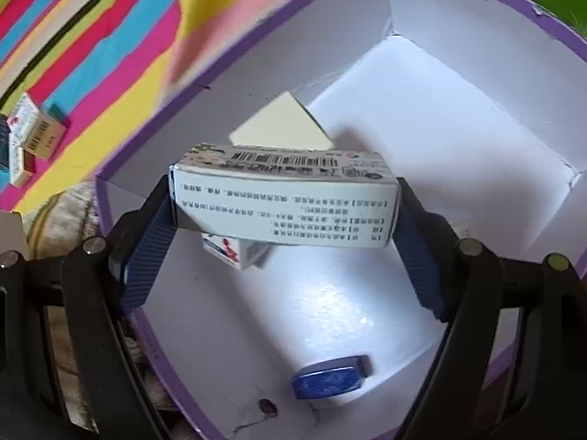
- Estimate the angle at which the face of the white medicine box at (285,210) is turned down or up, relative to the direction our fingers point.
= 9 degrees up
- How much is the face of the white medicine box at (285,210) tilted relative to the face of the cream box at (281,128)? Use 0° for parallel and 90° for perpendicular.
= 39 degrees
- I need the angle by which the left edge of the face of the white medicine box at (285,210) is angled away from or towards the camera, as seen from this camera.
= 6 degrees away from the camera
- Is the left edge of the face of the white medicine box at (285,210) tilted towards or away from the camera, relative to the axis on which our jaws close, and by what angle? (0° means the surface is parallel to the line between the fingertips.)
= 6 degrees away from the camera
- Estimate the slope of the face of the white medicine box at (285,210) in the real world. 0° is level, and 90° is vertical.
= 40 degrees
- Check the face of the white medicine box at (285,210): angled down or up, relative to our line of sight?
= down
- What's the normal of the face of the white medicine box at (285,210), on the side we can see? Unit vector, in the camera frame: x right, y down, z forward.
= [-0.07, 0.48, -0.88]
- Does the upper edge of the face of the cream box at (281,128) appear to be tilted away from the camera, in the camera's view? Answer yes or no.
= yes
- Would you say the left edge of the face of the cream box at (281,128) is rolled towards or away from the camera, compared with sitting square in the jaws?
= away from the camera
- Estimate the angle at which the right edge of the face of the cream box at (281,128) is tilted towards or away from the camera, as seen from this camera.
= 22 degrees towards the camera
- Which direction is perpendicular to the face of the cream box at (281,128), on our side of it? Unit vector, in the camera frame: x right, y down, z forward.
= [-0.32, -0.13, -0.94]
